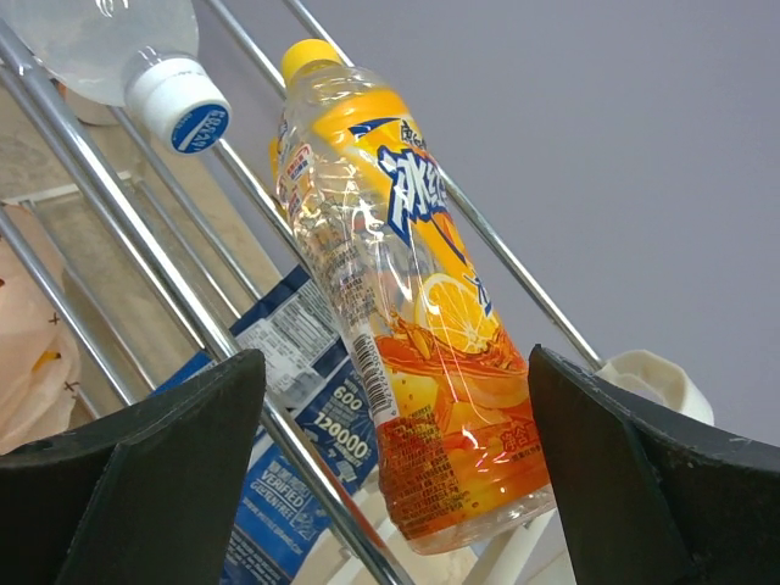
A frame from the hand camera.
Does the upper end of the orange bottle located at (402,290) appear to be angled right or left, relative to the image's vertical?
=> left
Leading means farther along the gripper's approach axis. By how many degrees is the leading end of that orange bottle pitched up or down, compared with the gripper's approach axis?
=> up by 18°
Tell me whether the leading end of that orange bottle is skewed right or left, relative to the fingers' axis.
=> left
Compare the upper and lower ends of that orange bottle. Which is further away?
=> upper
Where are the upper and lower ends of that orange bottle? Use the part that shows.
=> (311,38) and (490,539)
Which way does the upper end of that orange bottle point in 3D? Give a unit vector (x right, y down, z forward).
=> [-0.30, -0.88, 0.38]
